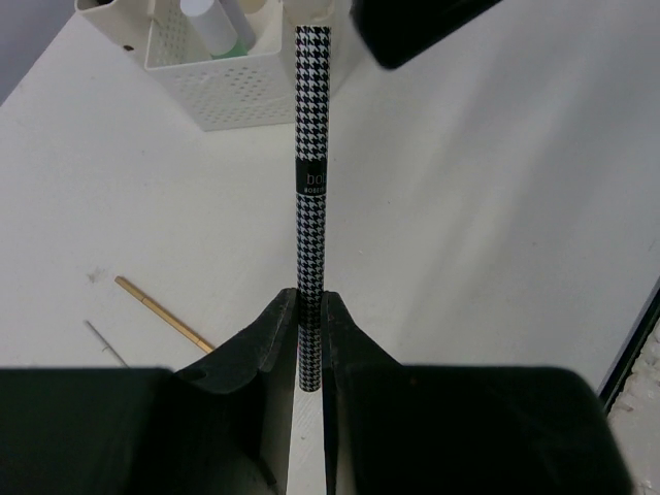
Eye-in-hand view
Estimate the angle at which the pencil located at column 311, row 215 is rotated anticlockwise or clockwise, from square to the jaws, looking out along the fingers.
clockwise by 1 deg
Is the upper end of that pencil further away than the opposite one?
nope
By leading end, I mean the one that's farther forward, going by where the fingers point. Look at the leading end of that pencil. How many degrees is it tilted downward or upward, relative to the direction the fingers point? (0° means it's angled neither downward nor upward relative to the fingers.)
up by 69 deg
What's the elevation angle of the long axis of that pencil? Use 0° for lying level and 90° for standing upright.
42 deg
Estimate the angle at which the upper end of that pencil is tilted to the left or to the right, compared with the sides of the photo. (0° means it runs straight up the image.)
0 deg
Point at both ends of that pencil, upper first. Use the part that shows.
column 312, row 25 and column 310, row 391
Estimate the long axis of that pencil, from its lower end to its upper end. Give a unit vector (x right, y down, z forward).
(0.03, -0.88, -0.47)
